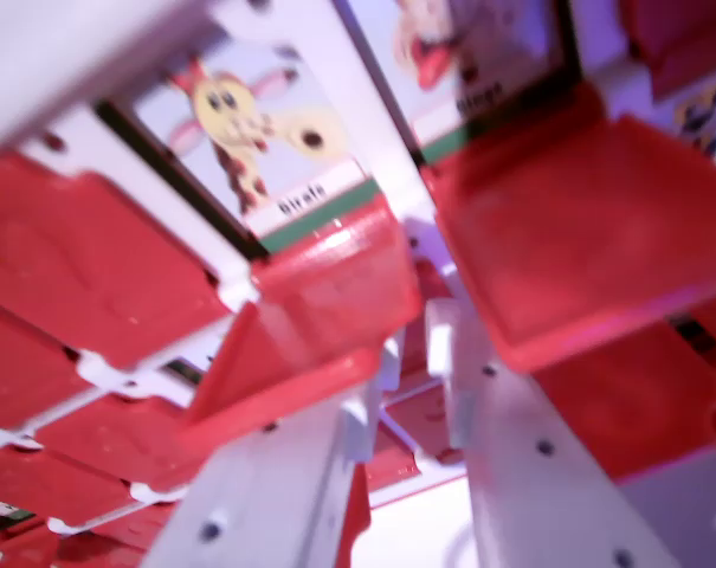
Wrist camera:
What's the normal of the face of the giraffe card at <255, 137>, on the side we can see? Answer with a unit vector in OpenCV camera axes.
(0.11, 0.65, -0.75)
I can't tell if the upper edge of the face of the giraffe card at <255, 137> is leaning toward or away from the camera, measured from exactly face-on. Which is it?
toward the camera
